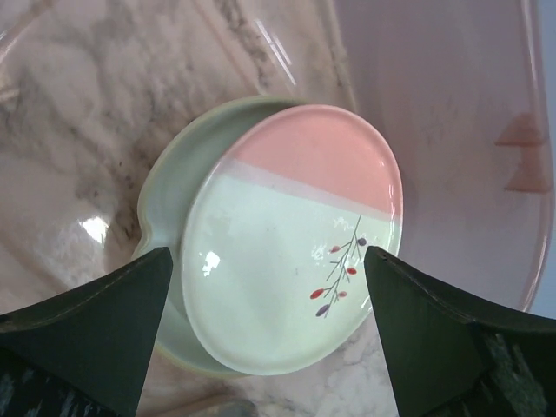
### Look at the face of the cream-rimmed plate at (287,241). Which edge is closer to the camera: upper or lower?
Upper.

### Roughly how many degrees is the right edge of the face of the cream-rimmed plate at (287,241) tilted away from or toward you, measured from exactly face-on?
37° away.

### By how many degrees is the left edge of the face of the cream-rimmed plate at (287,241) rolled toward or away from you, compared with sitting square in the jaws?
34° toward.

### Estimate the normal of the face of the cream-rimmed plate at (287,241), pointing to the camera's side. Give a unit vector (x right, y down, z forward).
[0.56, 0.22, -0.80]

